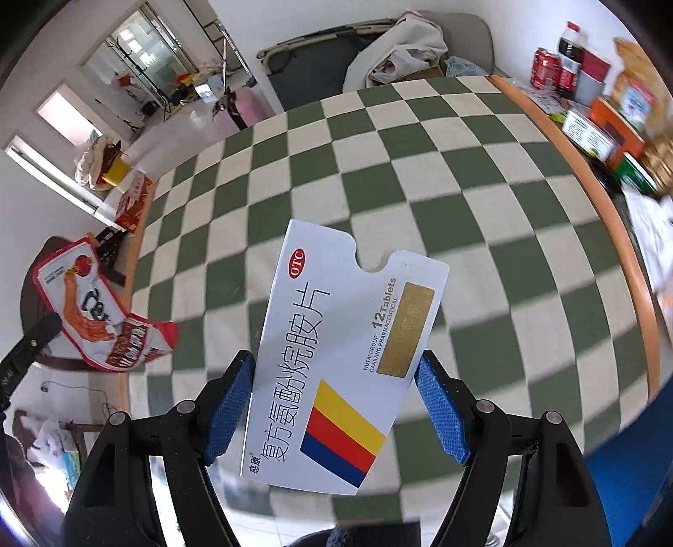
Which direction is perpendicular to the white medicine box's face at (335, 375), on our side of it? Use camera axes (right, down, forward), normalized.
[0.07, 0.04, -1.00]

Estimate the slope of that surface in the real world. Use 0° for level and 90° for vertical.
30°.

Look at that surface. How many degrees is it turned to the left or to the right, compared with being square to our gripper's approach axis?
Right by 4°.

